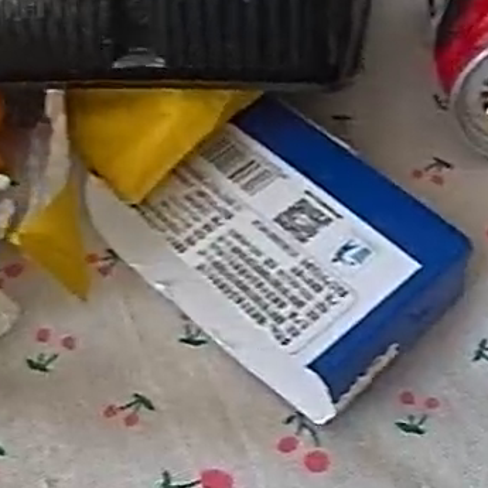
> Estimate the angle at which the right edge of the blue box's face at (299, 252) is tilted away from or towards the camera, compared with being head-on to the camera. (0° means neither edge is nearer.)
0 degrees
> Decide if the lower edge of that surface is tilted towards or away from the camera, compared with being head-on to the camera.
towards the camera
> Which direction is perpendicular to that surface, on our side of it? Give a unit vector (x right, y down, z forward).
(-0.05, -0.61, -0.79)
